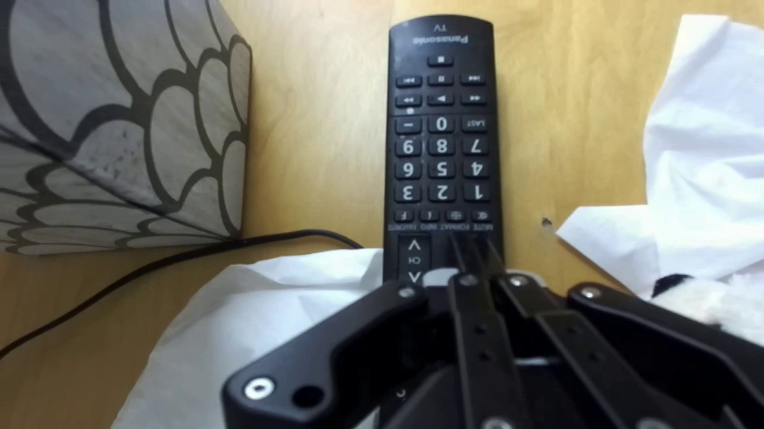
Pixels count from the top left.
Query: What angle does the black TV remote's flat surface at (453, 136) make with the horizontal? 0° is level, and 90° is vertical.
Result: 1 degree.
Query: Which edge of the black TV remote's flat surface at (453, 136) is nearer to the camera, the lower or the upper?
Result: The lower edge.
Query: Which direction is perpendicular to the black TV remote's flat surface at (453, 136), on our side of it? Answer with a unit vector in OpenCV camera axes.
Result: x=-0.11, y=-0.27, z=-0.96
